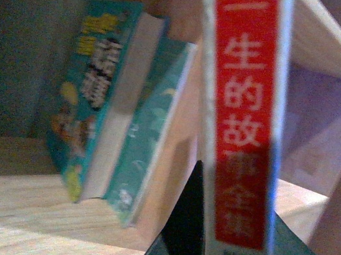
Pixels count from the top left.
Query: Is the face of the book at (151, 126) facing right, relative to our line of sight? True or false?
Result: false
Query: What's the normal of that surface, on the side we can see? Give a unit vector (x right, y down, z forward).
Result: x=-0.72, y=-0.09, z=-0.69
